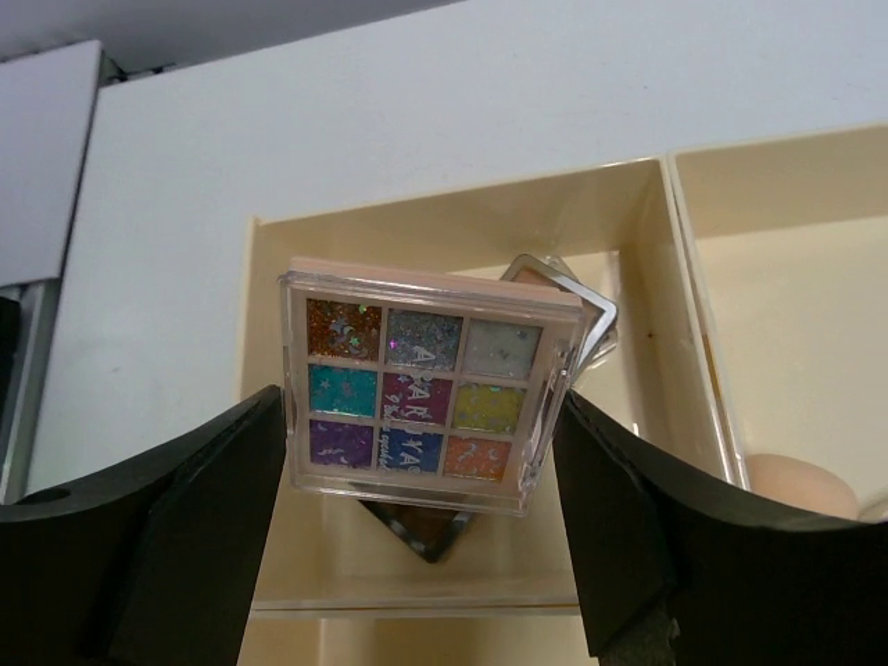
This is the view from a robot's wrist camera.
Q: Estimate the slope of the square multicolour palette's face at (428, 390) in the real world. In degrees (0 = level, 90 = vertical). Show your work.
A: Normal (right, down, forward): [-0.04, 0.52, -0.85]
Up: [-0.21, -0.33, -0.92]
Result: 52 degrees
